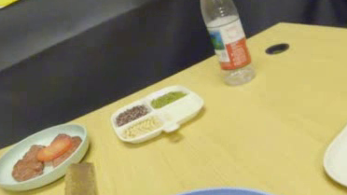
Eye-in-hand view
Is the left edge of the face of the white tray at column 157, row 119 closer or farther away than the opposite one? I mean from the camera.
Farther away

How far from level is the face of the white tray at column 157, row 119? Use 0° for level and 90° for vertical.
0°

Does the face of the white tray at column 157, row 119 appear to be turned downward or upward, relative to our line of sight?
Upward

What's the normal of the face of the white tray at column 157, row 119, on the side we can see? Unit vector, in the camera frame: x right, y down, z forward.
(-0.33, -0.85, -0.42)

